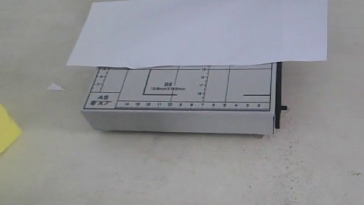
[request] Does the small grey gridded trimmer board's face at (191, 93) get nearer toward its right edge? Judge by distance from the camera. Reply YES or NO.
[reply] YES
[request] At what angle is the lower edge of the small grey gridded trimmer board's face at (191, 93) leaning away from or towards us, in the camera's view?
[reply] Towards by 41°.
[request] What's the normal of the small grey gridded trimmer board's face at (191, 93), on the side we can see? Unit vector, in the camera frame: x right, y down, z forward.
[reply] [-0.22, -0.63, -0.75]
